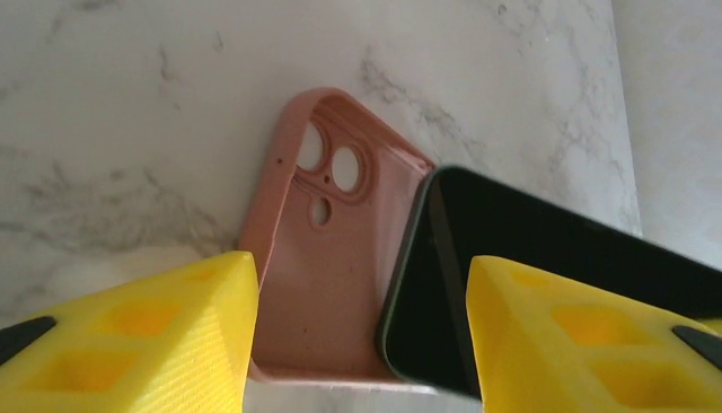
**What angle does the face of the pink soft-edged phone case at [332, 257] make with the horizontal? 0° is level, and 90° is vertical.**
2 degrees

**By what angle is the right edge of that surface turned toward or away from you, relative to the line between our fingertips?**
Away by 50 degrees

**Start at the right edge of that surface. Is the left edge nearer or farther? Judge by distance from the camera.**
Nearer

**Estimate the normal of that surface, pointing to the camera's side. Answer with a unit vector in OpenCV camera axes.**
x=0.76, y=-0.04, z=-0.65

